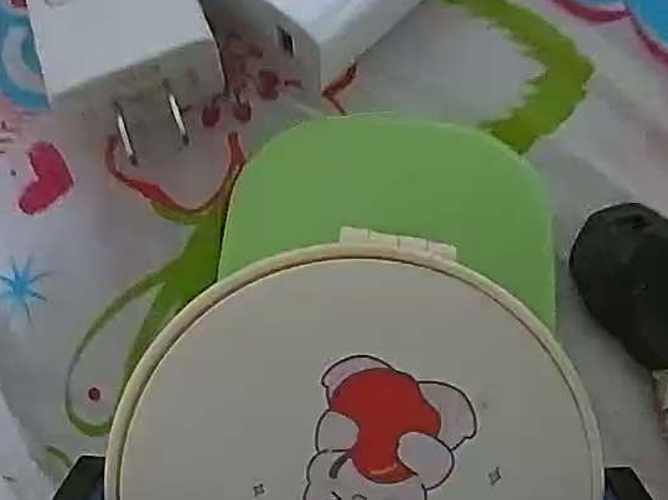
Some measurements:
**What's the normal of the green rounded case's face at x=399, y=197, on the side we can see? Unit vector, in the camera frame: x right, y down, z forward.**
[0.00, -0.28, -0.96]

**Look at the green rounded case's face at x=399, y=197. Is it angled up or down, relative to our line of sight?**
Up

